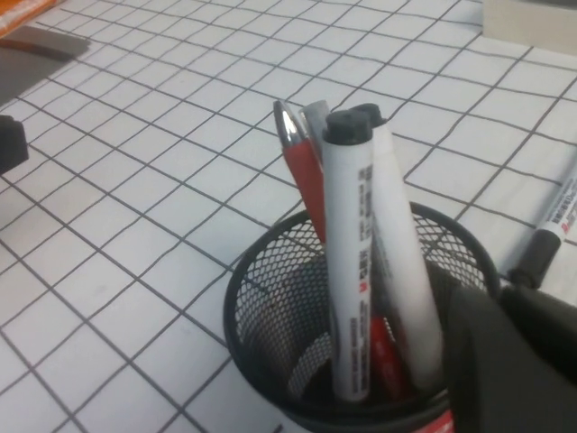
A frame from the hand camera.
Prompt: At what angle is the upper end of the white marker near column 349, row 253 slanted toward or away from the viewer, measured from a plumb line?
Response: 22° away from the viewer

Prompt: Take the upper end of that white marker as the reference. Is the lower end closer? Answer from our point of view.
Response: no

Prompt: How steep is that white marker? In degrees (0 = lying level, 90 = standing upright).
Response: 66°

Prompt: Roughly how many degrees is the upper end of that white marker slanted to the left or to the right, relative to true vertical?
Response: 10° to the right

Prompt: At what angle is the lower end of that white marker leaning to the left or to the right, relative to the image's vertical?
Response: 2° to the right

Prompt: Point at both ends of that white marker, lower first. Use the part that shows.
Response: column 354, row 401 and column 345, row 111

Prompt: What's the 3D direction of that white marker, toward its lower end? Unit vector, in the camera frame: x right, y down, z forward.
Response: [0.07, 0.93, 0.35]

